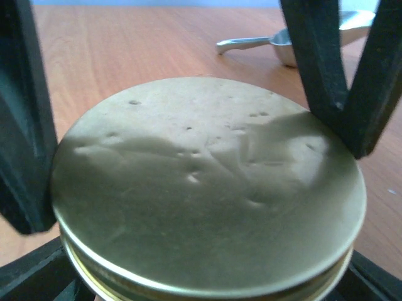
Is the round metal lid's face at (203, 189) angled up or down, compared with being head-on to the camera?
up
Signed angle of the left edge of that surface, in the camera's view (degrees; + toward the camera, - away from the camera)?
4
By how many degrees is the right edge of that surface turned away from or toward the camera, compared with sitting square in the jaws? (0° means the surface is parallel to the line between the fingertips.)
away from the camera by 3 deg
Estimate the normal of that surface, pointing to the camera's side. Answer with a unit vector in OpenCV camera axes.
(0.05, -0.74, -0.67)
